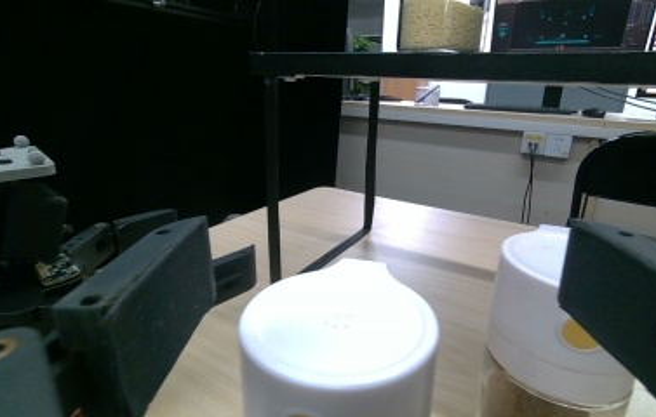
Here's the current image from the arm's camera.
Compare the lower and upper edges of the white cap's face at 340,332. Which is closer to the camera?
lower
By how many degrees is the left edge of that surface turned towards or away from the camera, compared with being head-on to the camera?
0 degrees
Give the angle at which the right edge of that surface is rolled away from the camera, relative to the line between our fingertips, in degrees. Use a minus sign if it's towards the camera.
1
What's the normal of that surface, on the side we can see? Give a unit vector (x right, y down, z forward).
(0.00, -0.94, -0.33)
